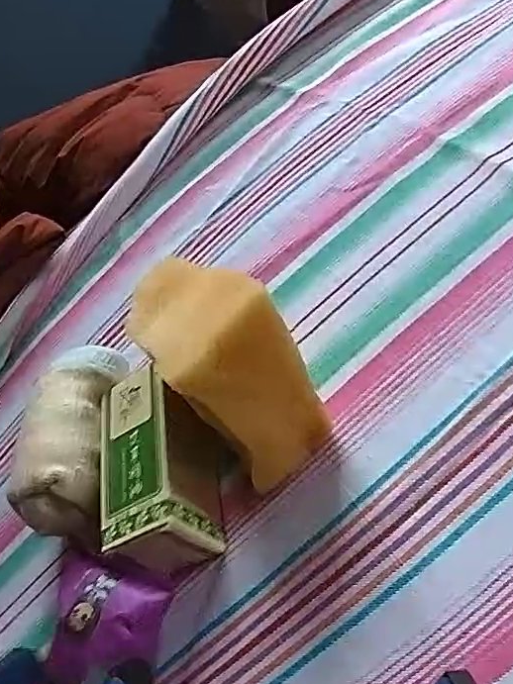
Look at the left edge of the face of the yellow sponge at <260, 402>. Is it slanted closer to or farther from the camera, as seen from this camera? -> Closer.
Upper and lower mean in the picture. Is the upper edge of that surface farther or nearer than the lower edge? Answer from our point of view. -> Nearer.
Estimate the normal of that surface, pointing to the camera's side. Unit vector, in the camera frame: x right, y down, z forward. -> (0.52, 0.30, -0.80)
